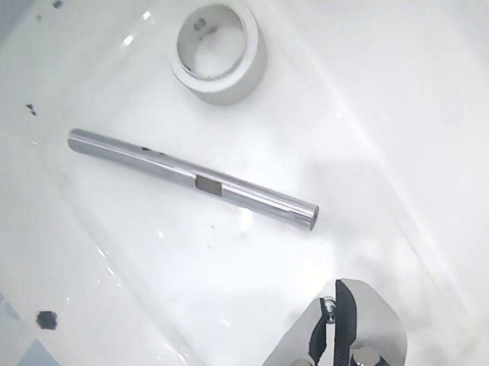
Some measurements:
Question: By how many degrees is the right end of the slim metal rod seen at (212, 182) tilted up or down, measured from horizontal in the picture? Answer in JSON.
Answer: {"direction": "down", "degrees": 19}

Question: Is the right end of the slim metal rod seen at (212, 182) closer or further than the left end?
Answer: closer

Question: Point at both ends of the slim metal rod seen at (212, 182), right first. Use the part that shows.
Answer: (316, 219) and (68, 134)

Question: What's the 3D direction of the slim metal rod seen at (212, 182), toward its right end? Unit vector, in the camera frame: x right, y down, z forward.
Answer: (0.88, 0.28, -0.39)

